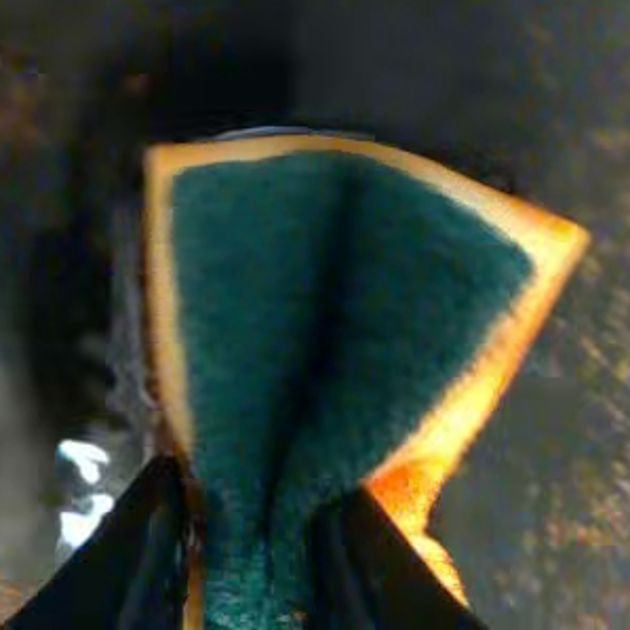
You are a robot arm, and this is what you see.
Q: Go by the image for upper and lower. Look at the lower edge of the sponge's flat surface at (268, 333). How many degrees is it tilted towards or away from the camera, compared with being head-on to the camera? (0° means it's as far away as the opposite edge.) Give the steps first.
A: Normal (right, down, forward): x=0.09, y=-0.11, z=-0.99
Result: Towards the camera by 5 deg.
